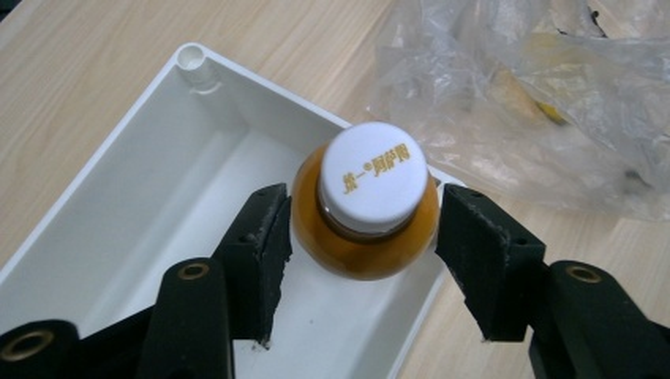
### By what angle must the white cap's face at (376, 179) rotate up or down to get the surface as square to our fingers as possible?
Turn it 32 degrees down

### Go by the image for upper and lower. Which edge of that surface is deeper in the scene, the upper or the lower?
The upper edge

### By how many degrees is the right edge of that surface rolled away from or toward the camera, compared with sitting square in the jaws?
2 degrees toward the camera

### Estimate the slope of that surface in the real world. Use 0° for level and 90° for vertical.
1 degree

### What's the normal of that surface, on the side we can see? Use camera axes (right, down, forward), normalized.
x=-0.03, y=-0.26, z=-0.97

